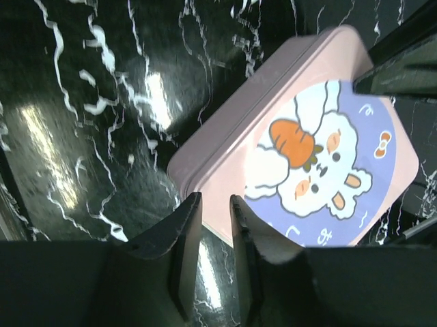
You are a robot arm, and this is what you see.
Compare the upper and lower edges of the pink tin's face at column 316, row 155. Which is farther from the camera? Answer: lower
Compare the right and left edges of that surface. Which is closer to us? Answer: left
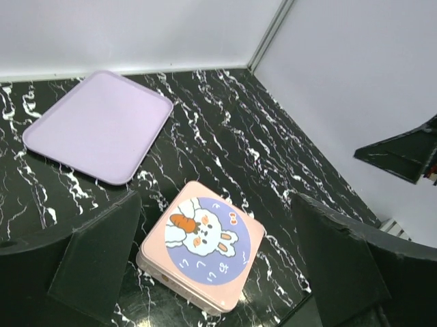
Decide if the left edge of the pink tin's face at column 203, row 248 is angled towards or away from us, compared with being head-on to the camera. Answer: towards
